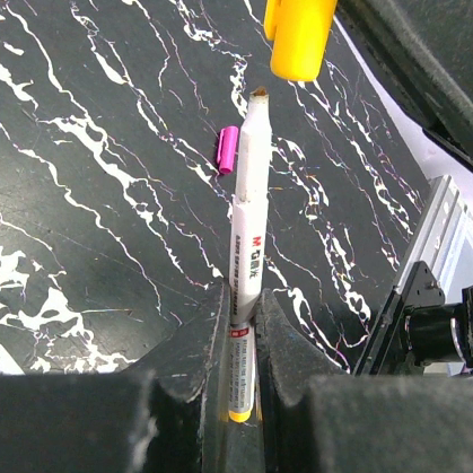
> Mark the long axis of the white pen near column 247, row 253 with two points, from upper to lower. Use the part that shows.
column 257, row 88 and column 237, row 421
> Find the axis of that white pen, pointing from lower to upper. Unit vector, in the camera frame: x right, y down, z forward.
(0.04, -0.88, -0.48)
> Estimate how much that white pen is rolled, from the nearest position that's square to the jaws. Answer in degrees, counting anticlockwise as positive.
-3
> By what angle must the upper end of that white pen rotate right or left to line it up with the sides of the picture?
Turn it left by 3°.
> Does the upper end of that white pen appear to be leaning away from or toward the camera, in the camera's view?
Toward the camera.
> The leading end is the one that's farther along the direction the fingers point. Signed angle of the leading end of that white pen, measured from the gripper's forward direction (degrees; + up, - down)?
70
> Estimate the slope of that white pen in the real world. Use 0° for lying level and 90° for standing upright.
35°.
